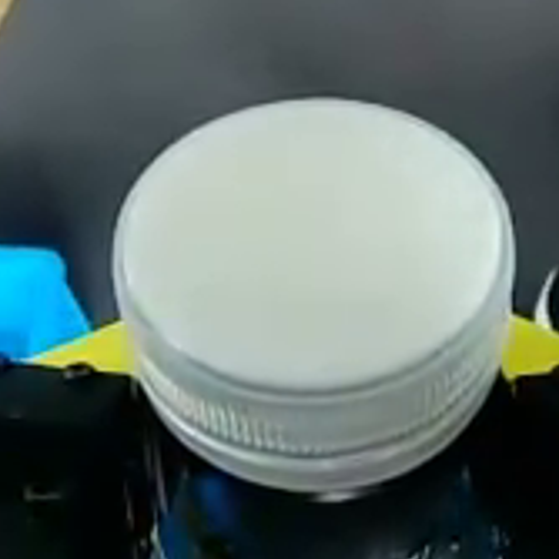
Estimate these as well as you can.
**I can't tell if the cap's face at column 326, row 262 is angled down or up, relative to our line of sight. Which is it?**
Up.

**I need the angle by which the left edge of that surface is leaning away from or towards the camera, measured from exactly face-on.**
0 degrees.

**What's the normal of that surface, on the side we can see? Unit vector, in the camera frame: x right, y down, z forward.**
x=-0.05, y=-0.52, z=-0.85

